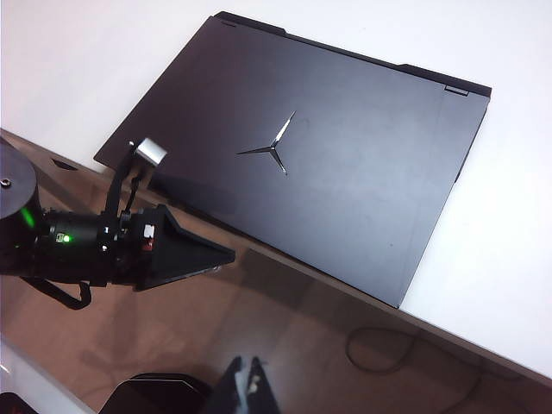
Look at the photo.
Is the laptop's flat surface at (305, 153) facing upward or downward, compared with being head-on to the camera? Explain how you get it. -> Normal (right, down, forward): (-0.13, -0.44, -0.89)
Result: up
